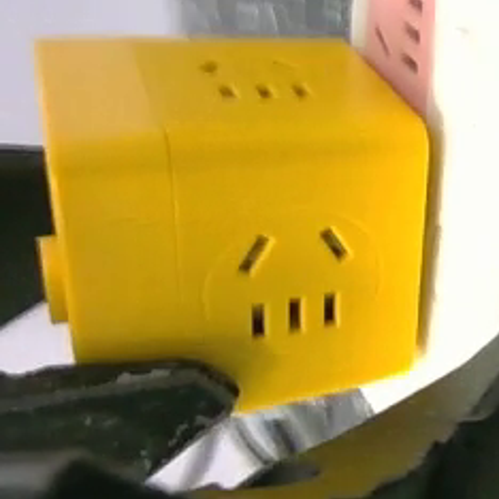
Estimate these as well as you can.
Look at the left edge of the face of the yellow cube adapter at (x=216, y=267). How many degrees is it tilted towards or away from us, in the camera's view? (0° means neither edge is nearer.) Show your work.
Normal (right, down, forward): (0.17, 0.43, -0.89)
Result: towards us by 9 degrees
